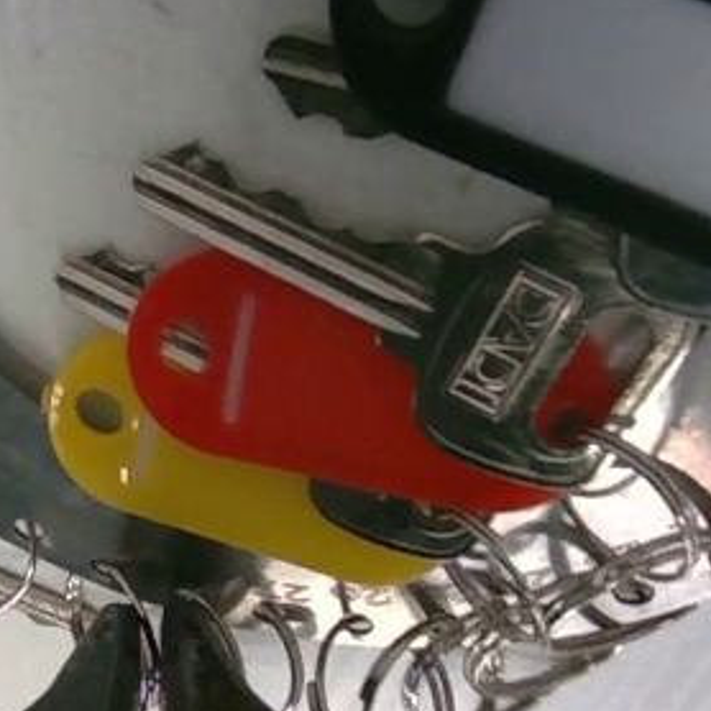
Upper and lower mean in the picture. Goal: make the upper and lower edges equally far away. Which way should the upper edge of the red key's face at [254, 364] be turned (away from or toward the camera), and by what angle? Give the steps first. Normal (right, down, forward): [-0.18, 0.25, -0.95]
Result: turn it 16° away from the camera
